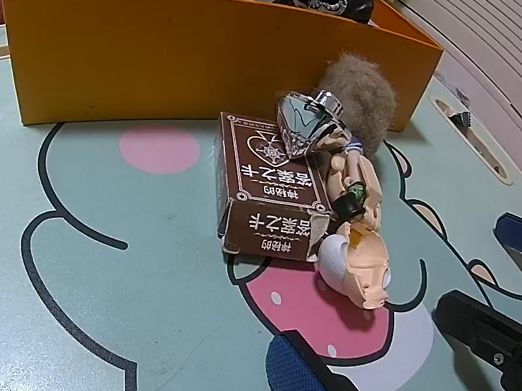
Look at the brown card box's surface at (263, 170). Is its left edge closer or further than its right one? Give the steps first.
Normal (right, down, forward): [0.28, -0.69, -0.66]
Result: closer
